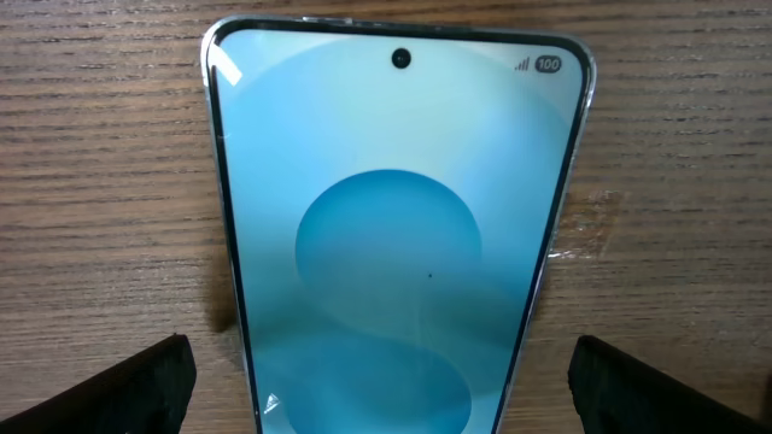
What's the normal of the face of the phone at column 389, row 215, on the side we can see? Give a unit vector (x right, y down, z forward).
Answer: x=0.02, y=0.39, z=-0.92
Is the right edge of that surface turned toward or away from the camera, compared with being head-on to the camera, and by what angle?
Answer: Away by 2°
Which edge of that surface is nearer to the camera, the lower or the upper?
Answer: Upper
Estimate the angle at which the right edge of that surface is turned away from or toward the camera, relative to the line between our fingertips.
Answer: Away by 1°
